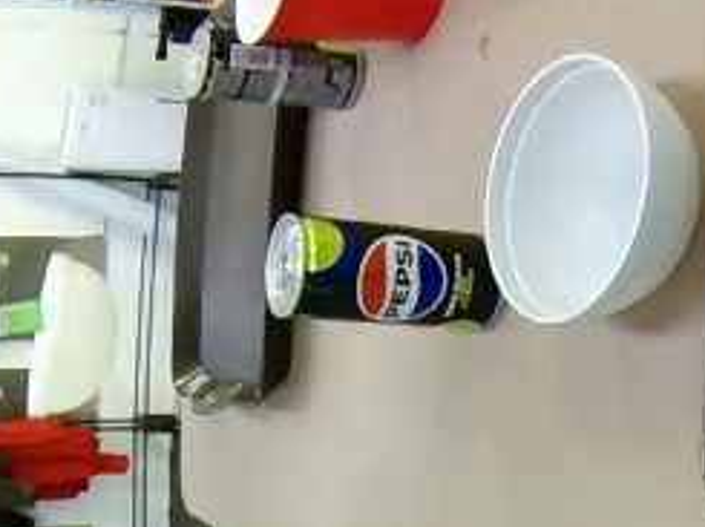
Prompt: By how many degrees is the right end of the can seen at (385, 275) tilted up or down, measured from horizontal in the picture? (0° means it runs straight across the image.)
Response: Down by 8 degrees.

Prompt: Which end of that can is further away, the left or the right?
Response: Right.

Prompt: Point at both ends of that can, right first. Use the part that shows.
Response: (503, 293) and (266, 260)

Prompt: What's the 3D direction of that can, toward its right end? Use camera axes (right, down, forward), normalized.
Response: (0.92, 0.14, 0.37)

